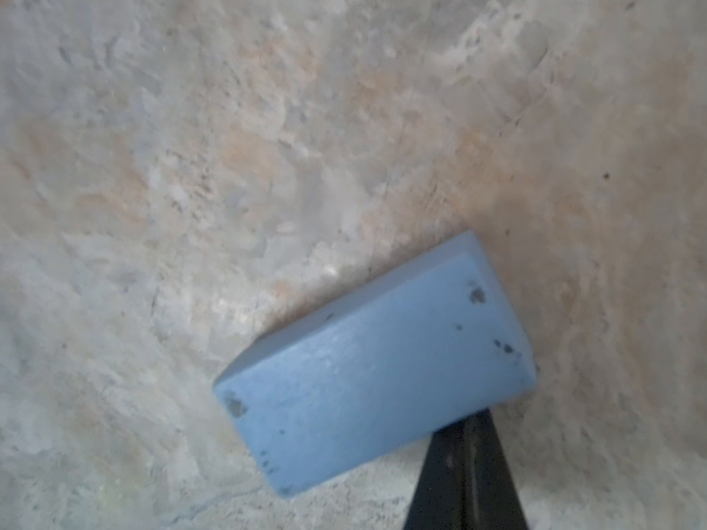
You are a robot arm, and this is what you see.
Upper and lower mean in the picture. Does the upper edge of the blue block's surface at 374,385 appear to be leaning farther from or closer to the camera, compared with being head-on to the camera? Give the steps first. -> Normal (right, down, forward): x=-0.32, y=0.33, z=-0.89
Result: closer
